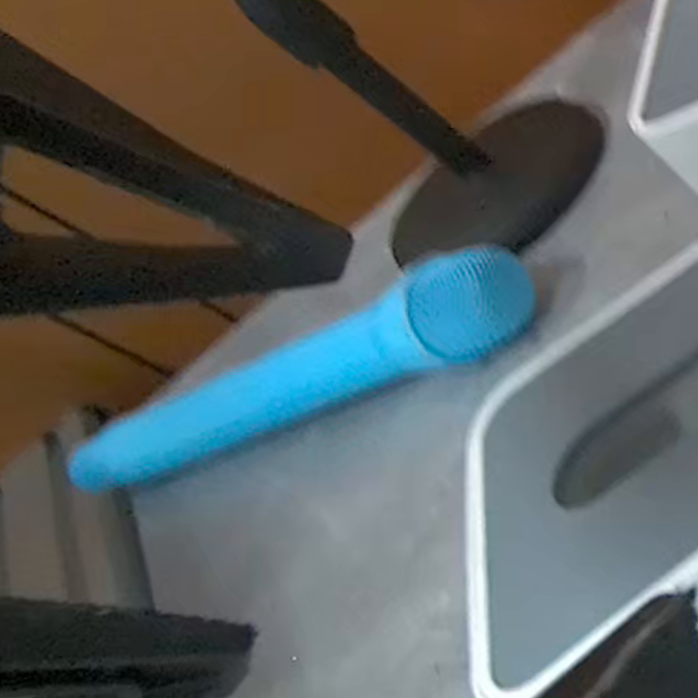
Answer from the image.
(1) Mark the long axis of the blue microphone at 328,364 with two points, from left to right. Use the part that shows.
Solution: 72,482 and 527,273
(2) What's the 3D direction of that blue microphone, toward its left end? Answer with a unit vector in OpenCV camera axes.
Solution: (-0.61, 0.30, 0.73)
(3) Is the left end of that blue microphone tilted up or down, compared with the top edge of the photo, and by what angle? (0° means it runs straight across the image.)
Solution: down by 25 deg
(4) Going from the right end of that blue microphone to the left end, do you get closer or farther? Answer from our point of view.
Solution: farther
